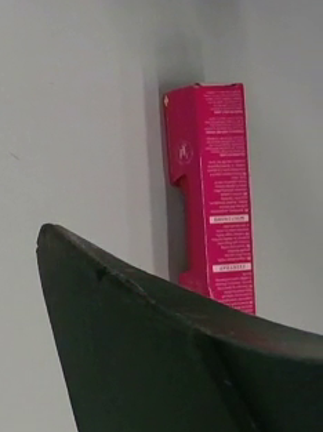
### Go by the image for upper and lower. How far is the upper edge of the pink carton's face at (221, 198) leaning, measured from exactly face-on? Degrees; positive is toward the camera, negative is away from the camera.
1

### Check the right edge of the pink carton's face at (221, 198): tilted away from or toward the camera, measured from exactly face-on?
Away from the camera

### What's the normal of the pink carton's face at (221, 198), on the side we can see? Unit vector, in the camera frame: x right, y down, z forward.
x=0.56, y=0.04, z=-0.83

